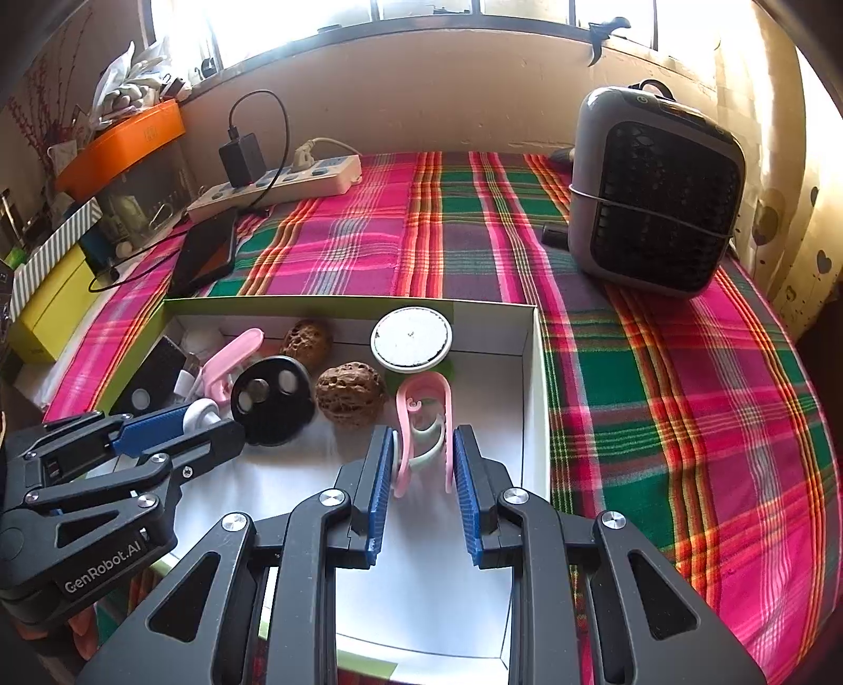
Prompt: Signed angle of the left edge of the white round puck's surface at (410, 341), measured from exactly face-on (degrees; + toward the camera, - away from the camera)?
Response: -8

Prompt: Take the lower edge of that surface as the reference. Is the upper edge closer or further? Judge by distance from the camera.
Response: further

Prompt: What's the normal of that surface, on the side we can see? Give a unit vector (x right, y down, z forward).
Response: (-0.09, -0.60, -0.79)

